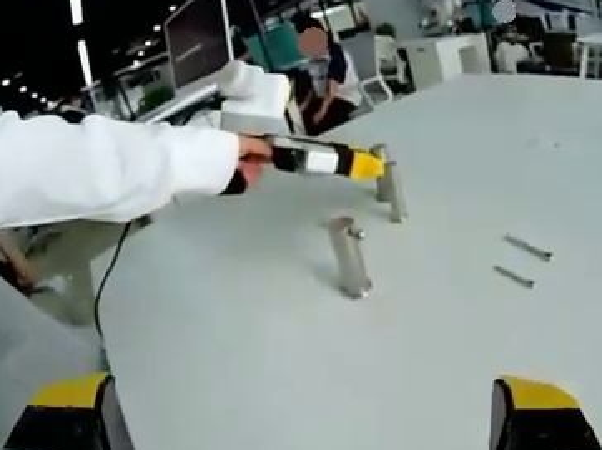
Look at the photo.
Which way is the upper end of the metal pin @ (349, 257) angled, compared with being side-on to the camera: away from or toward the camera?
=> Toward
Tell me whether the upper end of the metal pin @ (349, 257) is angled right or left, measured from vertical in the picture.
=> Left
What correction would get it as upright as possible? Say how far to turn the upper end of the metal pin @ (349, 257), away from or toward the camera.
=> Turn it away from the camera by 2 degrees
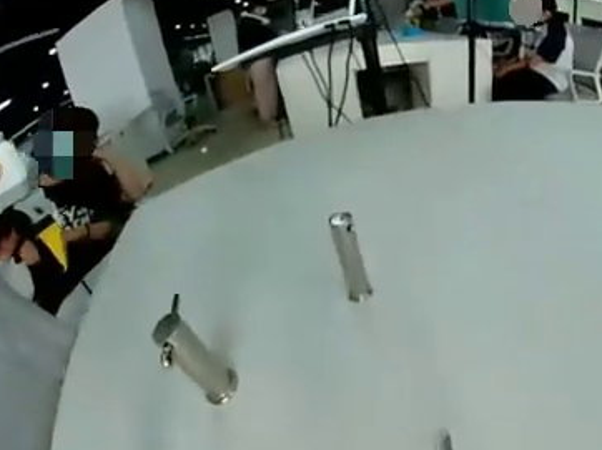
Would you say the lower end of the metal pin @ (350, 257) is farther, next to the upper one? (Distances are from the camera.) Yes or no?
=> Yes
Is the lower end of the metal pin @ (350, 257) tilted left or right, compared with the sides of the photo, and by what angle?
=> Right by 15 degrees
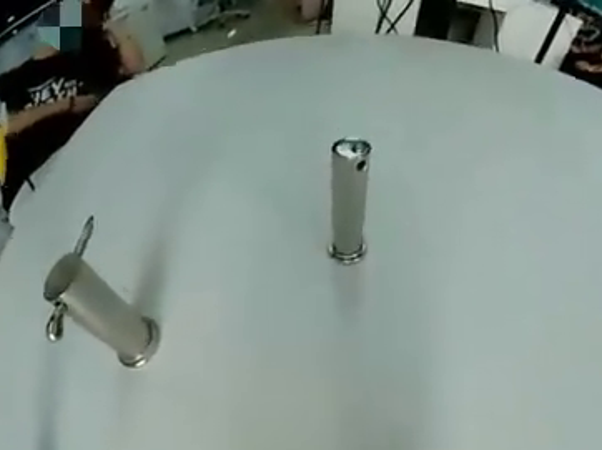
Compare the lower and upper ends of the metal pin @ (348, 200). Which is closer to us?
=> Upper
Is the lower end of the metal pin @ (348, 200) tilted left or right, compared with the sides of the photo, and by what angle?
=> Left by 2 degrees
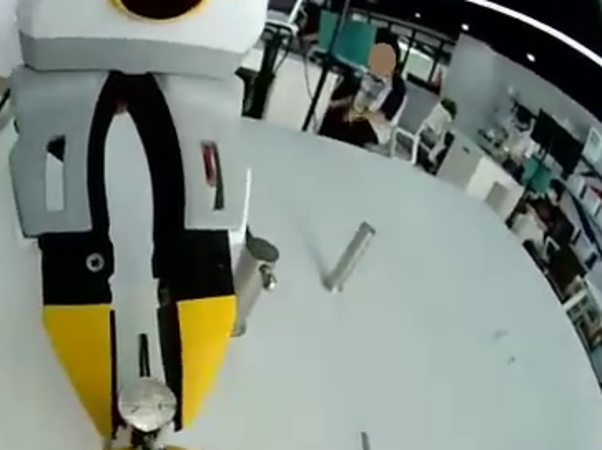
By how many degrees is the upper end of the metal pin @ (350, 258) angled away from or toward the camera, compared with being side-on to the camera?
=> Toward by 29 degrees
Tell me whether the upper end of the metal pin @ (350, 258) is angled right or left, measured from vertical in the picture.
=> Right
